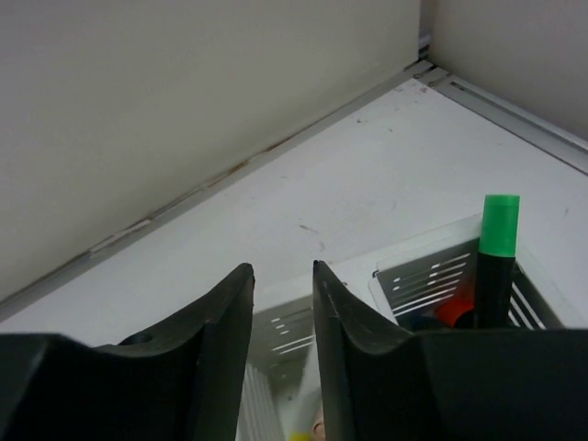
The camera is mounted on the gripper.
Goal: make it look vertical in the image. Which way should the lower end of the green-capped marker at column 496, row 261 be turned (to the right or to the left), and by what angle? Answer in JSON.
{"turn": "right", "degrees": 4}

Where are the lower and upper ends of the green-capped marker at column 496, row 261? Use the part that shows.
column 491, row 330 and column 500, row 194

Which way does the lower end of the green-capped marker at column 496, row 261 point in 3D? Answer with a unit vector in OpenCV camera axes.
x=-0.05, y=1.00, z=0.02

